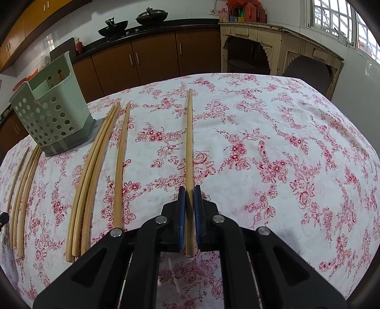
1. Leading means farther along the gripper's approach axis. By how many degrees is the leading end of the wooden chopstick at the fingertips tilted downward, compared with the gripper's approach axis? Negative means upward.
-36
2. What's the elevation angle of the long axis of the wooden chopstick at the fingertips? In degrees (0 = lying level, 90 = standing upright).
0 degrees
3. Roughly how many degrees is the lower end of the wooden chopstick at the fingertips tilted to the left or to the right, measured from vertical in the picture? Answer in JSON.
{"direction": "none", "degrees": 0}
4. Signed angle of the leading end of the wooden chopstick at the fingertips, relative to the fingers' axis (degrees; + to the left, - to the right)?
0
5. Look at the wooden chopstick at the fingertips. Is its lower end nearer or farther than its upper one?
nearer
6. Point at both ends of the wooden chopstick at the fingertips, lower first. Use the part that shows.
(189, 257) and (189, 89)
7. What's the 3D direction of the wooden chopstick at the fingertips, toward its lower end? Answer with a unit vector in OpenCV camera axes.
x=0.00, y=0.77, z=-0.64
